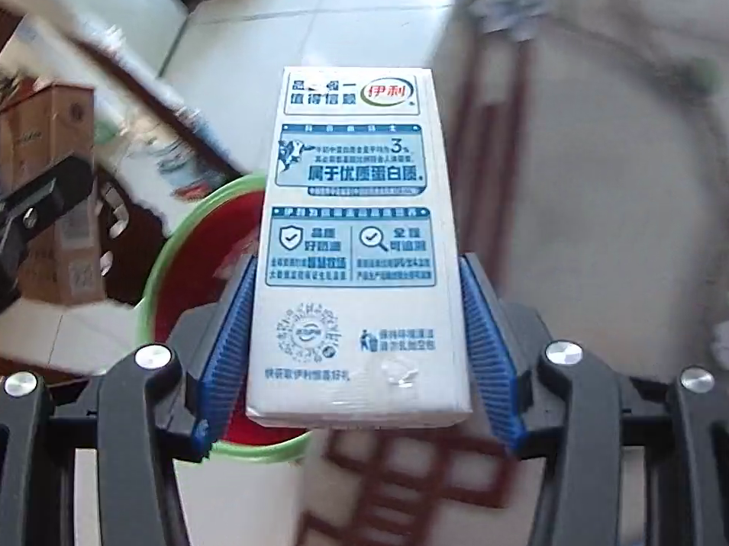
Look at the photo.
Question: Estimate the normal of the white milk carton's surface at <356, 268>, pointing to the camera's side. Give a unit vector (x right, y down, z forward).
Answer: x=0.04, y=-0.36, z=-0.93

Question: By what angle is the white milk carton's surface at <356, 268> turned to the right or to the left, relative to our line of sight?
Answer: Right by 1 deg.

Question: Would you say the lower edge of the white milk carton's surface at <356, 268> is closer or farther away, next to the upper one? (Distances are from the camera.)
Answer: Closer.

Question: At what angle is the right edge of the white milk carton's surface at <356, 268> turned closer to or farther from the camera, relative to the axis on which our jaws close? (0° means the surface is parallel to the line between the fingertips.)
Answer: Farther by 1 deg.

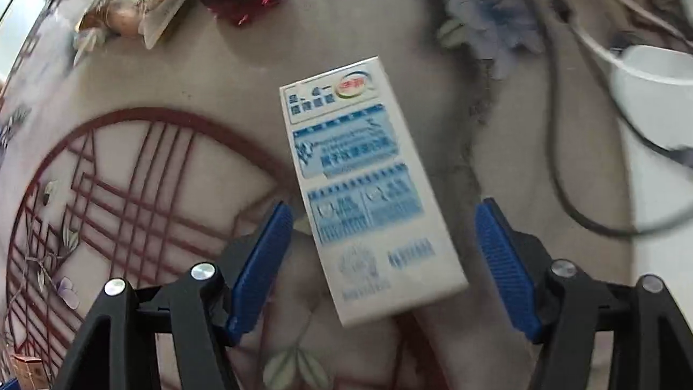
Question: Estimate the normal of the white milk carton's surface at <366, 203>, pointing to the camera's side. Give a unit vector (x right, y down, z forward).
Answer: x=-0.18, y=-0.20, z=-0.96

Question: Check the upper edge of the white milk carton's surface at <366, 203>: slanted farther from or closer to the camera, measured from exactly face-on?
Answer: Farther.

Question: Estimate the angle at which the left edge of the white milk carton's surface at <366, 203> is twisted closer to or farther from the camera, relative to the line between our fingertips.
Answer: Farther by 4 deg.

